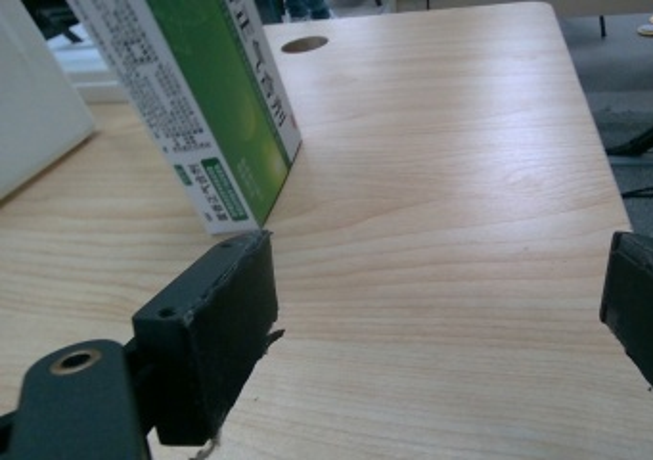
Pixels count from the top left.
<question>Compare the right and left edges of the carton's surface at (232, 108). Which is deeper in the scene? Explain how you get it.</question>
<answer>Normal (right, down, forward): x=0.94, y=-0.06, z=-0.32
Result: right</answer>
